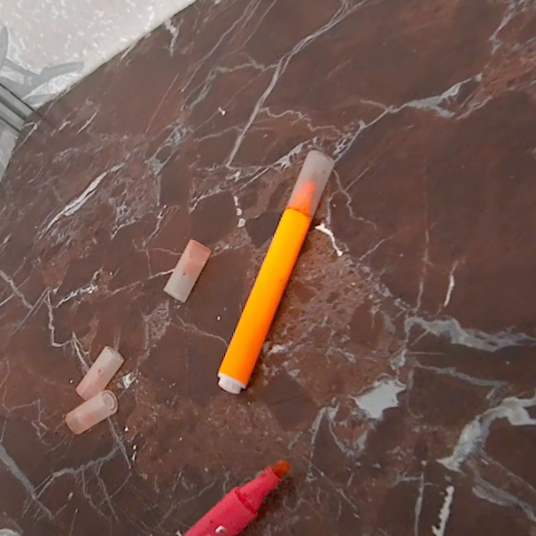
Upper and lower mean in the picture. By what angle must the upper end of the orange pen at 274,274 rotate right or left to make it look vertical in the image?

Turn it left by 22°.

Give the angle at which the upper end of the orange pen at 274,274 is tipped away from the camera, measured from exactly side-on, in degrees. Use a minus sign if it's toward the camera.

18

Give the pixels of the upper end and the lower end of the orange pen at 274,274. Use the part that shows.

323,152 and 227,390

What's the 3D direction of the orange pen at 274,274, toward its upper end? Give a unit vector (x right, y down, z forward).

[0.37, -0.88, 0.31]

